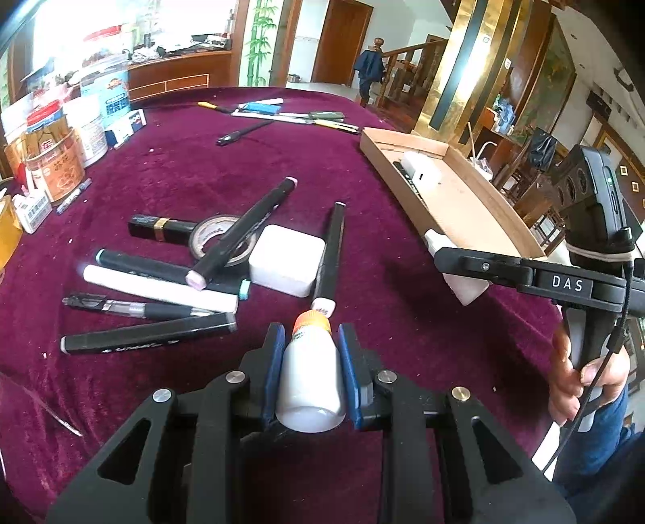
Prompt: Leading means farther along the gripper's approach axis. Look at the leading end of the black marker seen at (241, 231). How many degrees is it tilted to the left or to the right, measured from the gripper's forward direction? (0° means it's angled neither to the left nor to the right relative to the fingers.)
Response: 28° to the right

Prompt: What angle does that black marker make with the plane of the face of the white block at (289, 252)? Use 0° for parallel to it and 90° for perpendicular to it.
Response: 2°

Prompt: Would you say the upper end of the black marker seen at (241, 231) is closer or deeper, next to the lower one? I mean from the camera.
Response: deeper

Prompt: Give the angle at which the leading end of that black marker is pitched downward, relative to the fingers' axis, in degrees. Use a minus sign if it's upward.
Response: -31

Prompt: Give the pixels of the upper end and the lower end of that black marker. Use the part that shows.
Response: (295, 179) and (190, 286)

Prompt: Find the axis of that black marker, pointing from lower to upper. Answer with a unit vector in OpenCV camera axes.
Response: (0.37, -0.65, 0.66)

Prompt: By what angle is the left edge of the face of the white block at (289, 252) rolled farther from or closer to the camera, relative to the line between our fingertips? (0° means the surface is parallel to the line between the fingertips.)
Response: 9° closer to the camera

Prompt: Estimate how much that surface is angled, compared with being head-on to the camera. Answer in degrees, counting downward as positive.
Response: -40

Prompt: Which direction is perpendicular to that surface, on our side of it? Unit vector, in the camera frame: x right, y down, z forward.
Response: (0.22, -0.61, -0.76)

